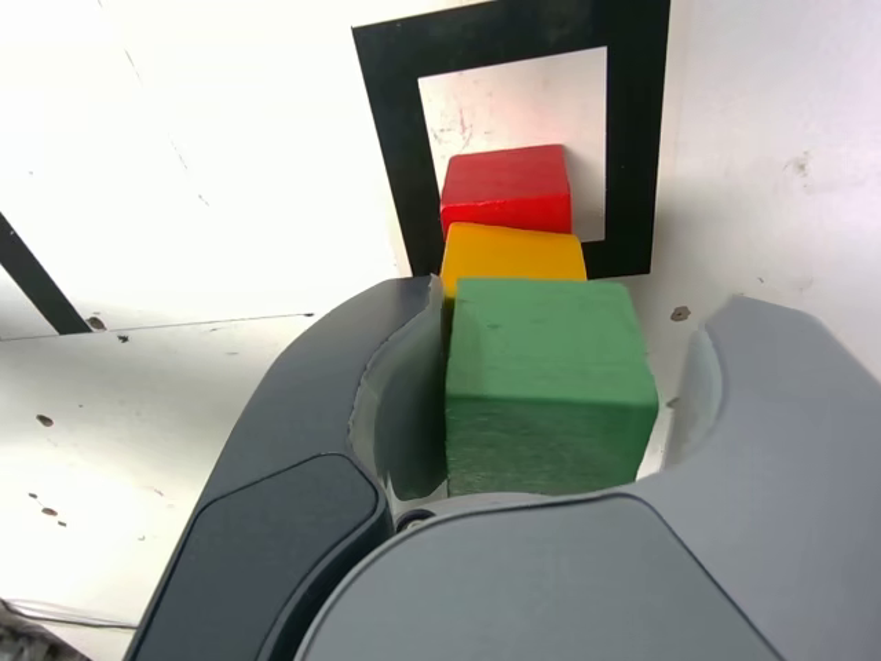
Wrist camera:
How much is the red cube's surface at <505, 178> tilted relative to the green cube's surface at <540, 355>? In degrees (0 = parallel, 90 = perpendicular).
9 degrees
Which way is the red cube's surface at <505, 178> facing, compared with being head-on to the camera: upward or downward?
Up
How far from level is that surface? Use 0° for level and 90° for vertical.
88 degrees
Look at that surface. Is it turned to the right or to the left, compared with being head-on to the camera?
Left
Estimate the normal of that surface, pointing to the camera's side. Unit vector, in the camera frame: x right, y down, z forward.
(-0.17, -0.74, -0.65)
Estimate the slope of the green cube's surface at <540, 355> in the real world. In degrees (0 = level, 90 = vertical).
84 degrees
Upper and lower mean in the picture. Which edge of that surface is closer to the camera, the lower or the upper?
Lower
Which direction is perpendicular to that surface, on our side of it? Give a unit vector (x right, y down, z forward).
(-0.03, -0.70, -0.71)
